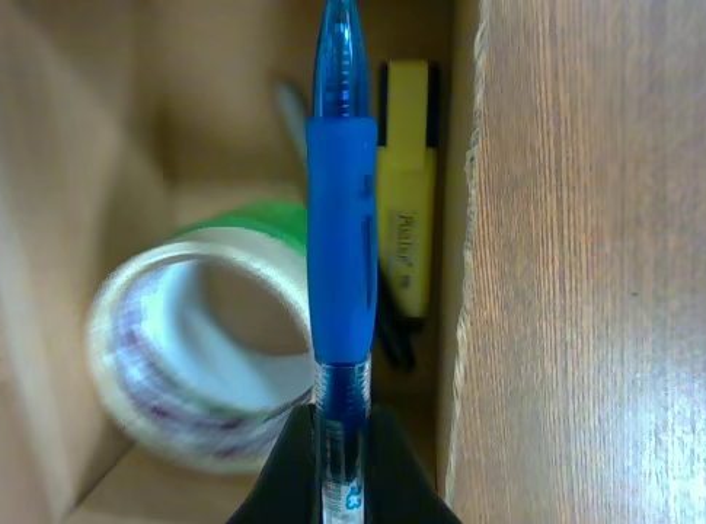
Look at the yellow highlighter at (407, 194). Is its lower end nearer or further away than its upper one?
Further away
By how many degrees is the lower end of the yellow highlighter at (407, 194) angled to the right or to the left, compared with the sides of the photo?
0 degrees
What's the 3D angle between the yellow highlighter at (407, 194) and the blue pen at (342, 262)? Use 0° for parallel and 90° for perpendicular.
3 degrees
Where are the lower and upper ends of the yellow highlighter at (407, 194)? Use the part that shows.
(406, 319) and (407, 61)
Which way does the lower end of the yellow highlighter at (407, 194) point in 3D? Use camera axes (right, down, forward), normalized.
(0.03, 0.96, 0.27)
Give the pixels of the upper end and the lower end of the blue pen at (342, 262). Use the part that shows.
(346, 0) and (338, 523)
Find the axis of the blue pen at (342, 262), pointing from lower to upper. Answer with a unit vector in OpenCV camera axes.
(0.02, -0.97, -0.25)
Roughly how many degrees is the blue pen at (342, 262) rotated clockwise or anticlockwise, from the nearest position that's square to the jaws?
1 degree clockwise
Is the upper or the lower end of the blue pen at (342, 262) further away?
The lower end
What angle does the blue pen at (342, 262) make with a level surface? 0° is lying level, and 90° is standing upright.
2 degrees
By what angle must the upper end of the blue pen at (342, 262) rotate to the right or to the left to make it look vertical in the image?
Turn it 1 degree to the left
